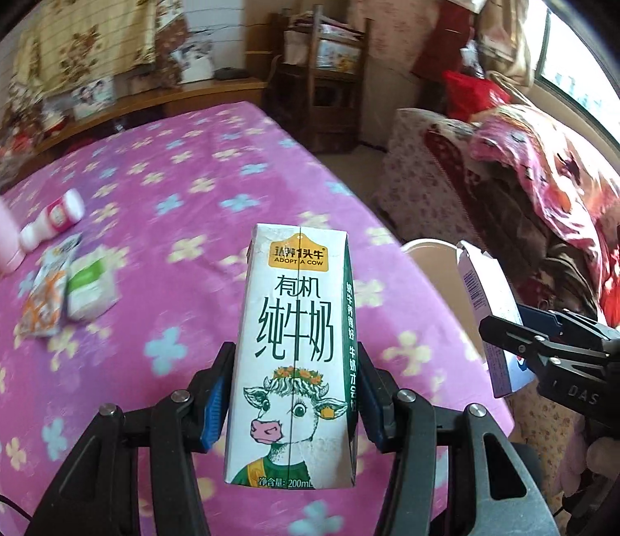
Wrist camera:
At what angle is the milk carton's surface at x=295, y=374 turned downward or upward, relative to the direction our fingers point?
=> Upward by 44 deg
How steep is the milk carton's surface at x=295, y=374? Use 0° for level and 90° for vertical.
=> 7 deg
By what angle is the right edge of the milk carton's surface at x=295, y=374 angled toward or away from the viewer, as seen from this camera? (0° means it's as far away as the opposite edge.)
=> Away from the viewer by 4 deg
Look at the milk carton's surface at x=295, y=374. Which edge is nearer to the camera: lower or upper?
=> The lower edge
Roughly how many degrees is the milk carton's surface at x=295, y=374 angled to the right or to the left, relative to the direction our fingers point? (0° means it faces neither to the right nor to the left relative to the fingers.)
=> To the right by 2 deg
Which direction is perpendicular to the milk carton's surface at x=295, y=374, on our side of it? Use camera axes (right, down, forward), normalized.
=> x=0.11, y=-0.53, z=-0.84
